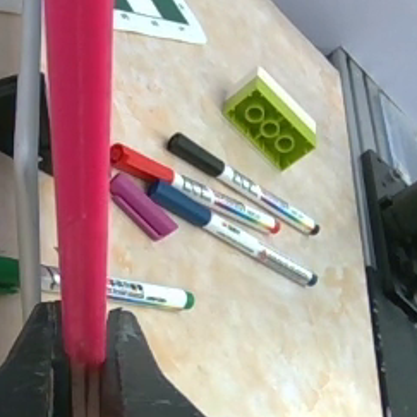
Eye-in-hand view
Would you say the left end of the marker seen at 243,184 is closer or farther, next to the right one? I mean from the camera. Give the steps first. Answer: Ends: left 169,139; right 319,230
Axis, right to left (right, down, forward): (-0.69, -0.39, -0.61)
Result: Closer.
